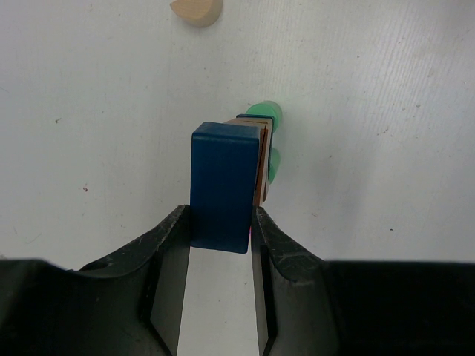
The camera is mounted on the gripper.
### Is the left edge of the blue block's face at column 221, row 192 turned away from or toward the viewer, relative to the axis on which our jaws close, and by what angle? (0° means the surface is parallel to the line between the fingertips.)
Away by 5°

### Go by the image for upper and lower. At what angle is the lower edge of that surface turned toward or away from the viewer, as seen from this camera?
Away by 21°

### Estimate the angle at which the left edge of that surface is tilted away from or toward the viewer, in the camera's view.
Away by 8°

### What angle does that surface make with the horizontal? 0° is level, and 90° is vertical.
8°

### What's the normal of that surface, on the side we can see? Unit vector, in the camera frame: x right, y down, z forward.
[-0.08, 0.31, -0.95]

